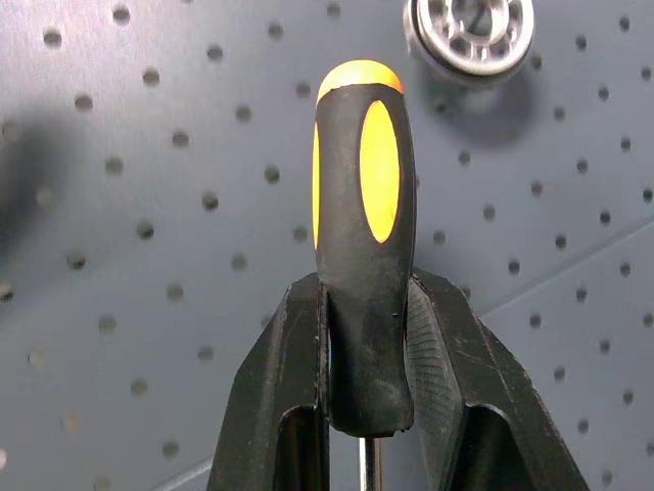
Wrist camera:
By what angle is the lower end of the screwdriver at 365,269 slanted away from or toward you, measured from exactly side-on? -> 0°
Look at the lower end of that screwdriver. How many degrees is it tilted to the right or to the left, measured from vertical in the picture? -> right by 2°
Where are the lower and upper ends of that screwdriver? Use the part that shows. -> 373,490 and 356,60
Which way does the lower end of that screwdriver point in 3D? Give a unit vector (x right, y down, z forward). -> (0.03, 1.00, -0.06)
